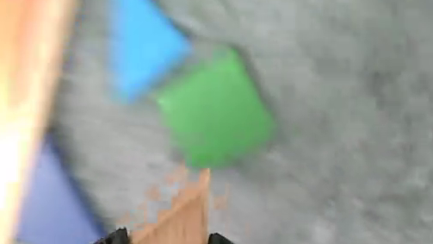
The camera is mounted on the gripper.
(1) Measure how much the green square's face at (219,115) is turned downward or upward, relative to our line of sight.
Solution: 12 deg down
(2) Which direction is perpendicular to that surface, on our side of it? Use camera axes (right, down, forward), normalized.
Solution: [0.15, 0.22, -0.96]
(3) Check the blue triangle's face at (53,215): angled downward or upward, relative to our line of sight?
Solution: down
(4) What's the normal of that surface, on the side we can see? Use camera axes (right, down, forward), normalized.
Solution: [0.18, 0.20, -0.96]
